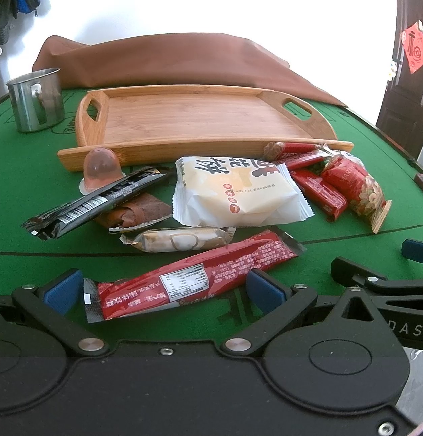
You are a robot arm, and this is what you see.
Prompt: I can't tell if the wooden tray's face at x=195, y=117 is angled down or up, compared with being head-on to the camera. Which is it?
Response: up

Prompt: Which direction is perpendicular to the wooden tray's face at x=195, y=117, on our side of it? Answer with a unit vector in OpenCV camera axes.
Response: x=0.13, y=-0.72, z=-0.68

